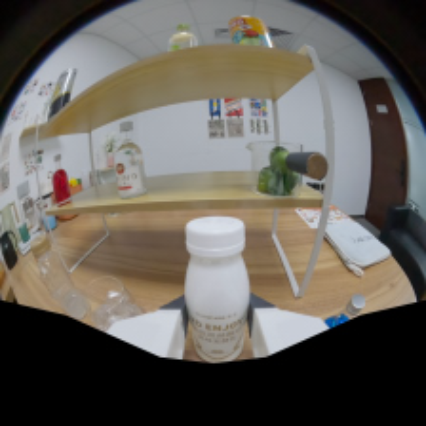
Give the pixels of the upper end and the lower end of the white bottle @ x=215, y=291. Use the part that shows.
x=211, y=217 and x=219, y=362
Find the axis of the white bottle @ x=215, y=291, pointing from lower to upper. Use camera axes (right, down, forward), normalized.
(-0.05, -0.99, -0.14)
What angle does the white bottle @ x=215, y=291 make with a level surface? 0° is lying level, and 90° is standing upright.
77°
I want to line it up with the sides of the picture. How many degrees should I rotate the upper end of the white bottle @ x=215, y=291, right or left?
turn it right by 3°
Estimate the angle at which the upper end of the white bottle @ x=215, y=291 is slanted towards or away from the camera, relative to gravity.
away by 13°
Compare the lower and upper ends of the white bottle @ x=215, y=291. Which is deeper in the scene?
lower
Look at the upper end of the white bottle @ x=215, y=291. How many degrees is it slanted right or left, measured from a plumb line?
right by 1°
